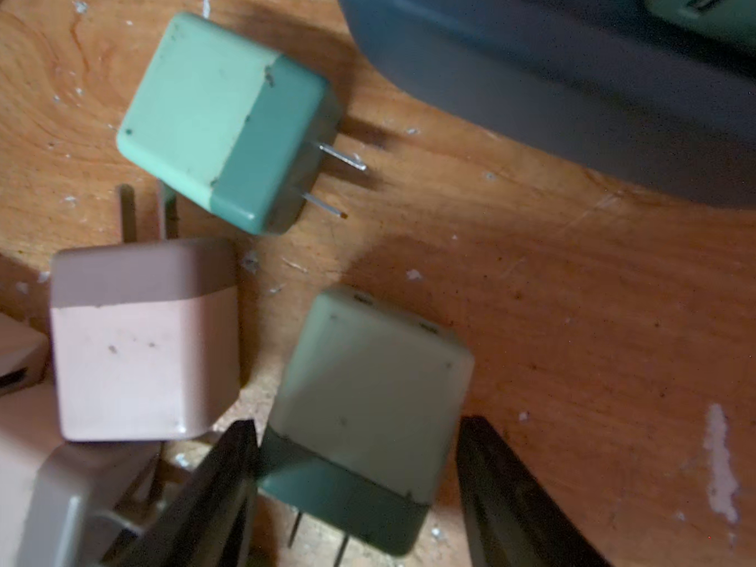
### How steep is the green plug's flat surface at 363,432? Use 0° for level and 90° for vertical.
3°

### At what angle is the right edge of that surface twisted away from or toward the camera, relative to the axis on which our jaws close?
4° toward

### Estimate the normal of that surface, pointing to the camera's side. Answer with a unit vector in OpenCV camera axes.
x=-0.02, y=0.05, z=-1.00

